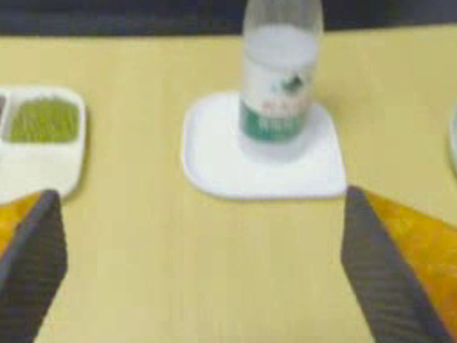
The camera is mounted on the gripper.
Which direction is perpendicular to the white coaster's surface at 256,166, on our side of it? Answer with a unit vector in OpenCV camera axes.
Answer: [0.01, -0.59, -0.81]
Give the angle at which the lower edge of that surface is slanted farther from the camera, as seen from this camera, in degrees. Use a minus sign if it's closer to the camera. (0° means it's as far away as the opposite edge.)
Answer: -37
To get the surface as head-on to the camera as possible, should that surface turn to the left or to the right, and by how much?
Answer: turn it 3 deg left
